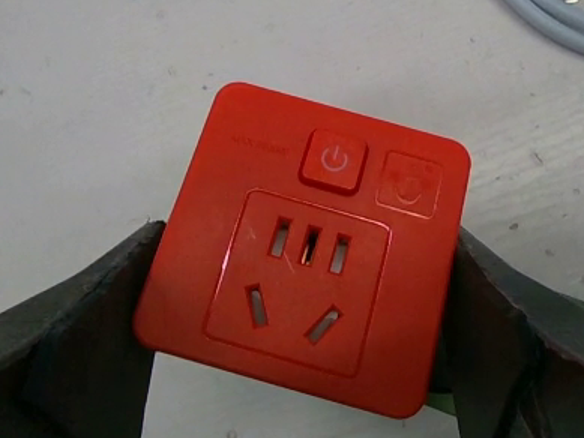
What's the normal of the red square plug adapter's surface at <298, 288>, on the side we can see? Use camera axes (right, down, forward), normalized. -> (-0.04, -0.19, -0.98)
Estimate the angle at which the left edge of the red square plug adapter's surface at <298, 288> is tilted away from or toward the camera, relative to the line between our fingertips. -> toward by 1°
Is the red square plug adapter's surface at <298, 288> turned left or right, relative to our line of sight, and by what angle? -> left by 2°
